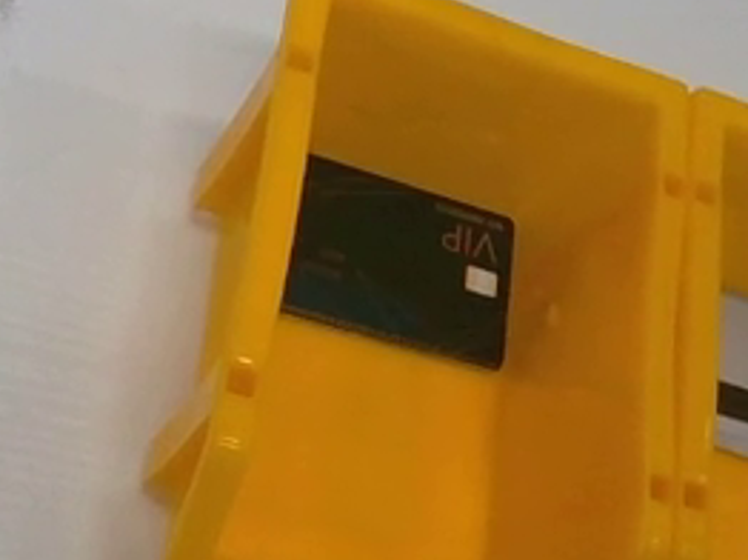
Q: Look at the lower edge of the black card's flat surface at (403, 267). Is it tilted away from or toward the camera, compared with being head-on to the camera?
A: toward
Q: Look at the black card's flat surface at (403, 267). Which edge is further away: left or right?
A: right
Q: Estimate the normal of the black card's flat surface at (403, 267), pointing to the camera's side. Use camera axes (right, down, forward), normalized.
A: x=0.41, y=-0.37, z=-0.83
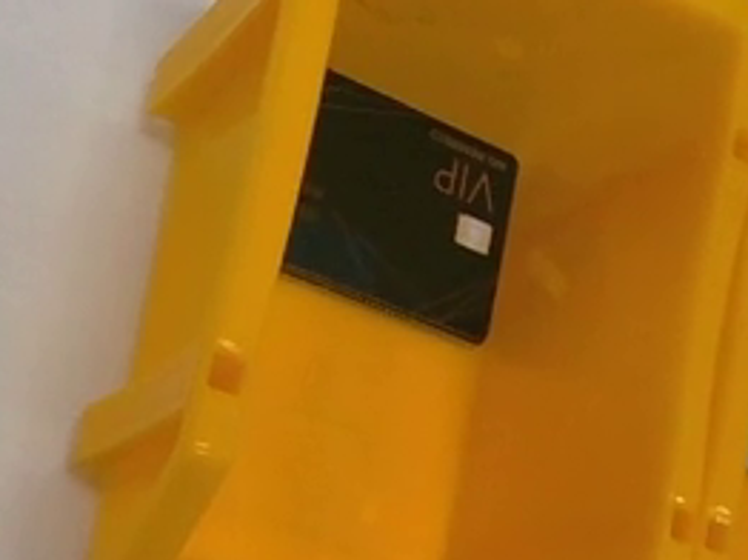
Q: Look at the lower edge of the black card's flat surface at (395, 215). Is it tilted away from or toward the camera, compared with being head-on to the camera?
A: toward
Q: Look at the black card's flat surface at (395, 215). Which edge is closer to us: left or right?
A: left
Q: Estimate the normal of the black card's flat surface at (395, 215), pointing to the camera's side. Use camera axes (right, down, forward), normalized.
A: x=0.54, y=-0.22, z=-0.81
